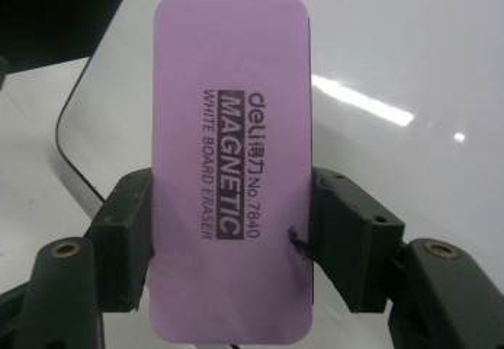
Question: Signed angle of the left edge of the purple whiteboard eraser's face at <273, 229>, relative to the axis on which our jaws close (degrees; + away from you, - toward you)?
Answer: 2

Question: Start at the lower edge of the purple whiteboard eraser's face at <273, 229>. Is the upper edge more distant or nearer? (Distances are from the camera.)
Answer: Nearer.

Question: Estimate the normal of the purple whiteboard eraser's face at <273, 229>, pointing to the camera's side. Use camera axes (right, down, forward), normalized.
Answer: [0.12, 0.08, -0.99]

